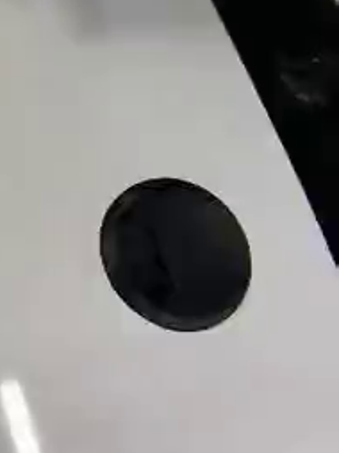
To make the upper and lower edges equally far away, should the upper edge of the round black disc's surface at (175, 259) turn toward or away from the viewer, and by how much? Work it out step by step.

Normal (right, down, forward): x=0.63, y=-0.21, z=-0.75
Result: turn it toward the viewer by 11 degrees

